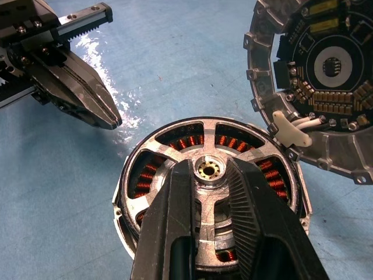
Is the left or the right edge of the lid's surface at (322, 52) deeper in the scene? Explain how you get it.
Normal (right, down, forward): (-0.88, 0.30, -0.36)
Result: left

